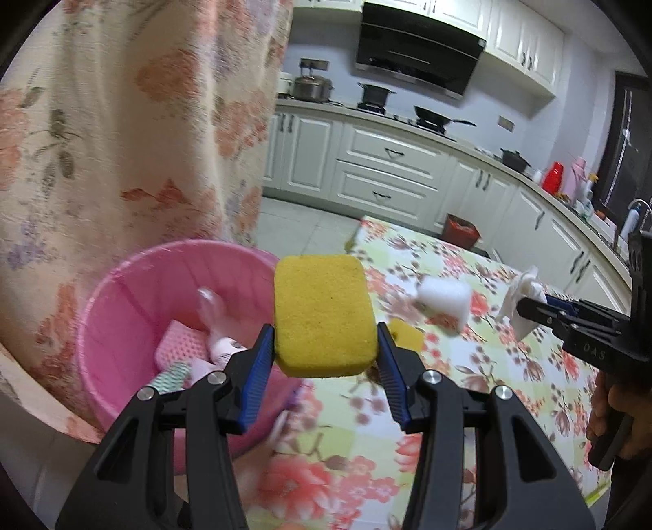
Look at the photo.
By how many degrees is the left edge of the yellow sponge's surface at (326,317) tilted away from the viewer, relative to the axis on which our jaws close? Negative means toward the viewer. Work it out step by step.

Normal (right, down, forward): [0.07, -0.60, -0.80]
Line between the fingertips: [1.00, 0.01, 0.02]
Result: -3

